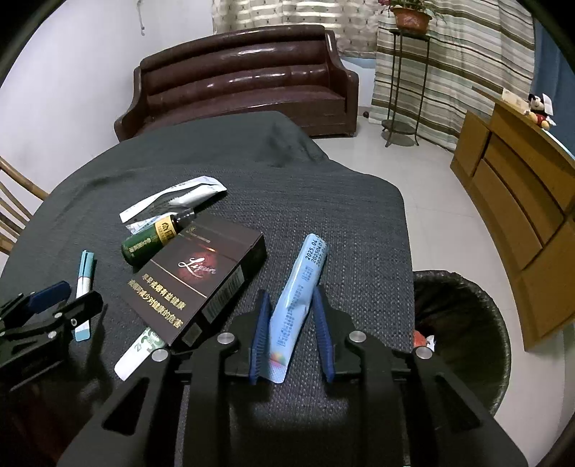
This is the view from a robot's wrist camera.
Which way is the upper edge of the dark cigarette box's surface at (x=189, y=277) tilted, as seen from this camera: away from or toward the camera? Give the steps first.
Normal (right, down, forward): x=-0.01, y=-0.73, z=-0.68
Result: away
